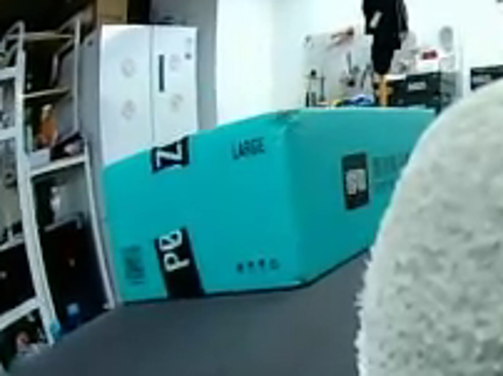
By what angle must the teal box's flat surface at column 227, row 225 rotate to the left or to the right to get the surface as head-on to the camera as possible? turn it right by 39 deg
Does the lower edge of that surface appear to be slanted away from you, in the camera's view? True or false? true
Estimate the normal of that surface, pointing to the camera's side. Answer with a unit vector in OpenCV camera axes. (-0.59, 0.15, -0.79)
